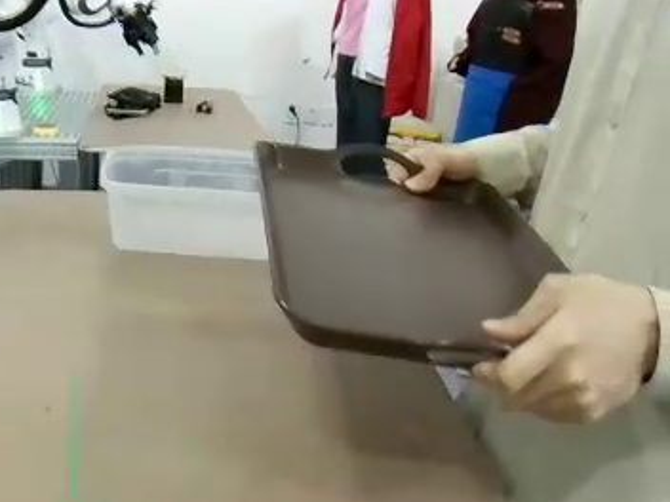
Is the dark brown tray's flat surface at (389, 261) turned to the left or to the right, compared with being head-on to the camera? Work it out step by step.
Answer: Normal (right, down, forward): (0.21, -0.89, -0.41)
Result: To the right.
